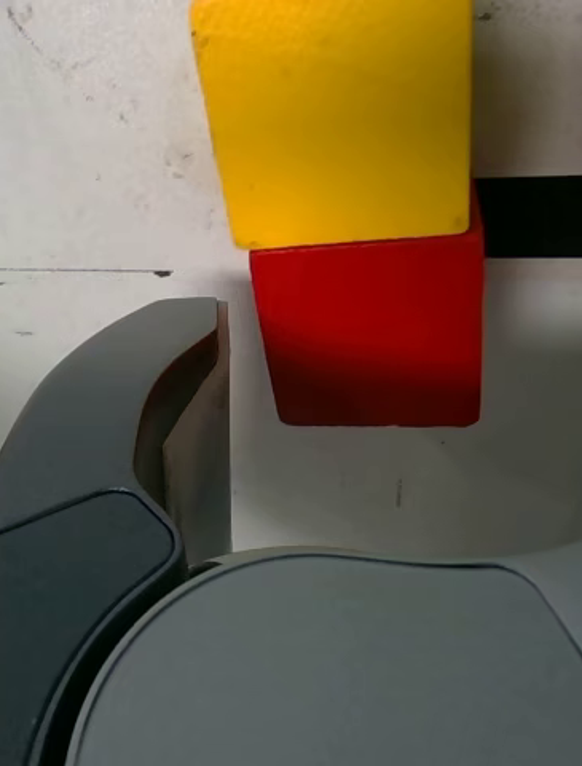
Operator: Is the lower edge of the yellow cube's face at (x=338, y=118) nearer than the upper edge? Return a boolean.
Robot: False
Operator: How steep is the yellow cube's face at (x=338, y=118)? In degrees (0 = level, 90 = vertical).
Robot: 2 degrees.
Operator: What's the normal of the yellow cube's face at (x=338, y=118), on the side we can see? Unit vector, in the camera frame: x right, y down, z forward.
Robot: x=-0.14, y=0.59, z=-0.80
